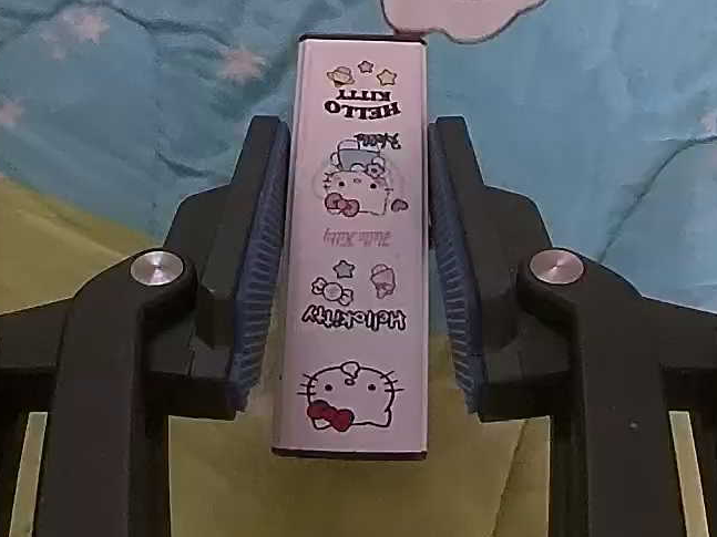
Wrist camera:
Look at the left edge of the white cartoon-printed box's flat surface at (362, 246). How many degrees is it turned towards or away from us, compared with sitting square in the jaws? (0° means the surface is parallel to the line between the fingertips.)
0°.
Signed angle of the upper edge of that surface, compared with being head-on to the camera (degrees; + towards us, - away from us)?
-14
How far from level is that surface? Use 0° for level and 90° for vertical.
3°.
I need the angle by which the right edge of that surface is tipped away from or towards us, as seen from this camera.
0°.
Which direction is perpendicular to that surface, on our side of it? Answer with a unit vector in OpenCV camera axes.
x=0.00, y=-0.22, z=-0.98
